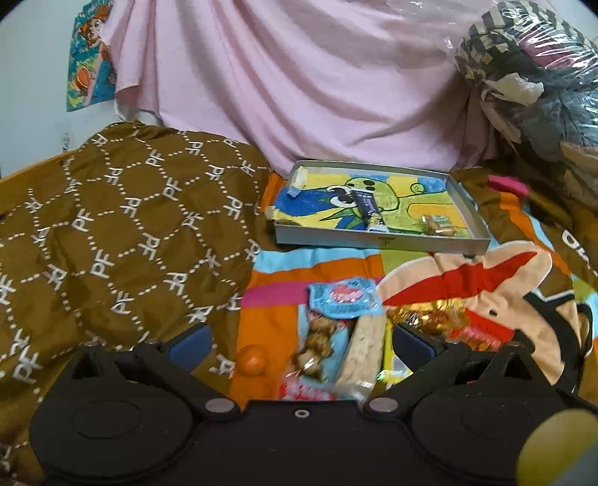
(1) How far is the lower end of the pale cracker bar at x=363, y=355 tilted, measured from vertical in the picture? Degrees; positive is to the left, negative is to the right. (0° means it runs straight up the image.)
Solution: 14
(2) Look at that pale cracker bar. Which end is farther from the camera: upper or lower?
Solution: The upper end
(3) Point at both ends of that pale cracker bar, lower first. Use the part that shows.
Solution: x=352, y=398 and x=373, y=312
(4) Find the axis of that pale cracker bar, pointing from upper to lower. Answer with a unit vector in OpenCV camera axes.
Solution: (-0.34, 0.41, -0.85)
